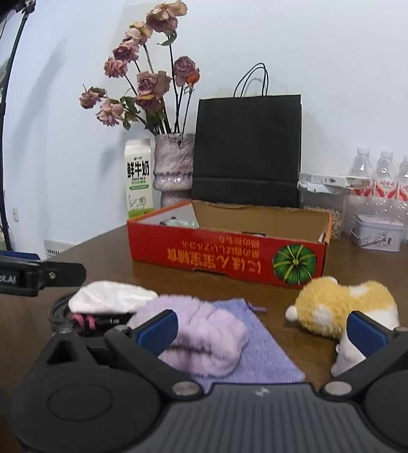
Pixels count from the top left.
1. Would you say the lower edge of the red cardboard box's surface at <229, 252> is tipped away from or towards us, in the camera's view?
Away.
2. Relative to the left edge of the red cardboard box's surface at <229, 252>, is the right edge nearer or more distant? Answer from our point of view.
Nearer.
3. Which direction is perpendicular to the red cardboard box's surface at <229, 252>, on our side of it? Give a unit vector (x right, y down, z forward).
x=-0.46, y=0.27, z=-0.84
